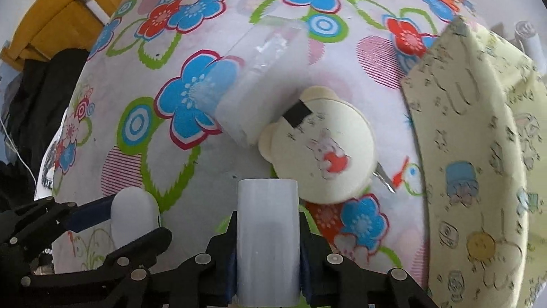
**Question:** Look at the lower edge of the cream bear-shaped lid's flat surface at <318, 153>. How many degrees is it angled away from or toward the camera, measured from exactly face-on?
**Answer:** toward by 9°

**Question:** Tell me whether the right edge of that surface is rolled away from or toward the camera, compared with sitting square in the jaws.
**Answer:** toward

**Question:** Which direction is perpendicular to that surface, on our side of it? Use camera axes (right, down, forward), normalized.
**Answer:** x=-0.15, y=-0.15, z=-0.98

